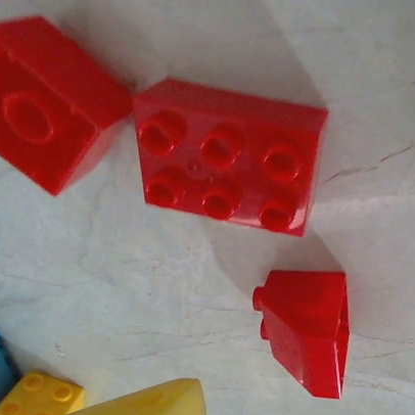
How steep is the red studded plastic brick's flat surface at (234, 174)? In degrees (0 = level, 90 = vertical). 5°
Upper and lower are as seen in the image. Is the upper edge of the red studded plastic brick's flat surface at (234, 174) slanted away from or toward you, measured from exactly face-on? toward me
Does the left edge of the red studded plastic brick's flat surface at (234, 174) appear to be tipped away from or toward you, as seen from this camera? away from me
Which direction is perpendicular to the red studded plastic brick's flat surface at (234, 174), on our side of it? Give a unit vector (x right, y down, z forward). [-0.37, 0.44, -0.82]
